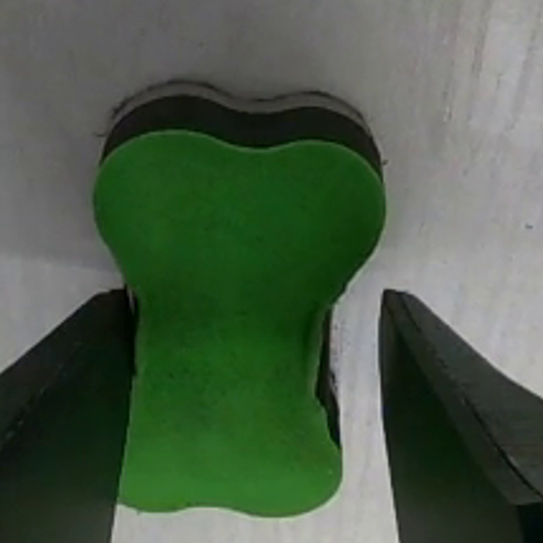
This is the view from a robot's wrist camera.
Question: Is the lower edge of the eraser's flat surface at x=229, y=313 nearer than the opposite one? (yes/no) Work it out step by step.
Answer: Normal (right, down, forward): (0.01, 0.53, -0.85)
Result: No

